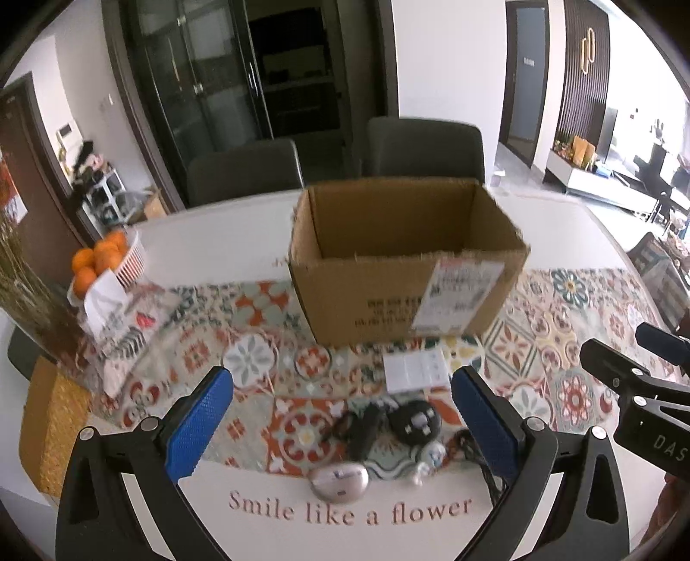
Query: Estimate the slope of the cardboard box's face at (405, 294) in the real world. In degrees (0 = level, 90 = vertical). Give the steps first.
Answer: Normal (right, down, forward): [0.02, 0.75, -0.66]
Up: [-0.10, -0.66, -0.75]
Result: 90°
